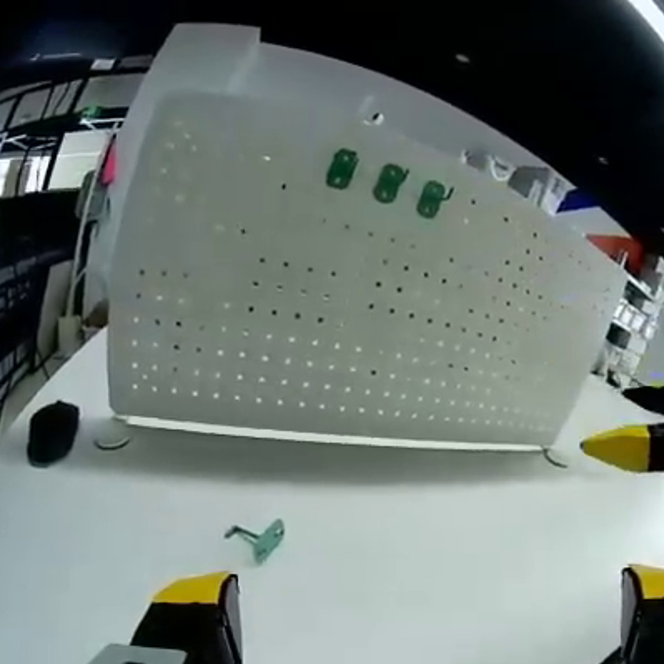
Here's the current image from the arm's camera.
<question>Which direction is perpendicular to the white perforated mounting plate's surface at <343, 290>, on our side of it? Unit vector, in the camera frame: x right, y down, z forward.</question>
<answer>(0.18, 0.29, -0.94)</answer>
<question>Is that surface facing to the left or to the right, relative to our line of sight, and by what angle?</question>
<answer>Right by 12°</answer>
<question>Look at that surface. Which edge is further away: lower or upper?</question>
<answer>Lower</answer>
